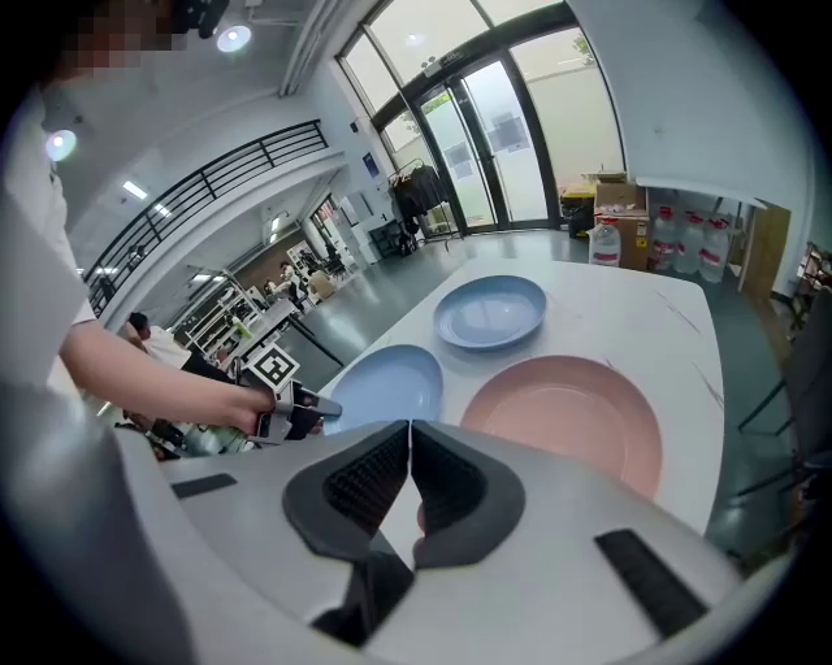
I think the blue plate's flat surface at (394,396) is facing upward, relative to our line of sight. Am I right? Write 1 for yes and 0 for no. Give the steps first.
Normal (right, down, forward): x=-0.39, y=-0.71, z=-0.59
Result: 1

